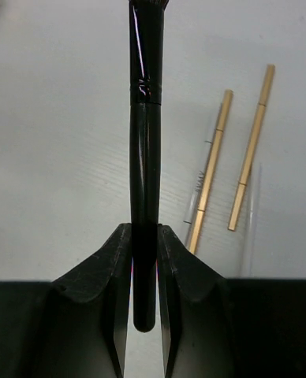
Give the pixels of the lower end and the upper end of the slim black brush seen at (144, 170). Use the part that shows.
(144, 331) and (145, 0)
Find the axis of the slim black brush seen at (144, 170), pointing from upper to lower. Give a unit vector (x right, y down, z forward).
(-0.01, 1.00, 0.05)
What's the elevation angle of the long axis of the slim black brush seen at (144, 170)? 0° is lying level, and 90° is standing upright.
13 deg
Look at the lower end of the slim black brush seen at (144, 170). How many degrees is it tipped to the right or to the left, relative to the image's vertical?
0 deg
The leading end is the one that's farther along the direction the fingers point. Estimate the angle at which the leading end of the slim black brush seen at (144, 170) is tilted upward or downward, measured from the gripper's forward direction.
up by 44 deg
